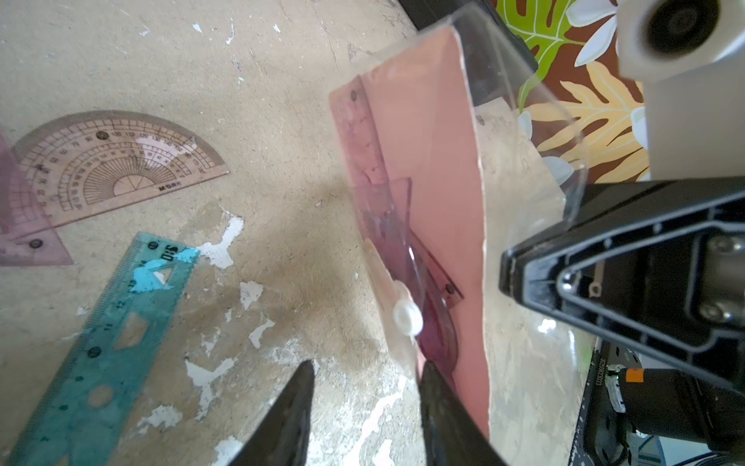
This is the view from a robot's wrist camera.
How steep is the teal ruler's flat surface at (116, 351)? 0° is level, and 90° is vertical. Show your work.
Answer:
Normal (right, down, forward): [0.52, -0.34, -0.78]
Up: [0.51, -0.35, -0.78]
Result: 1 degree.
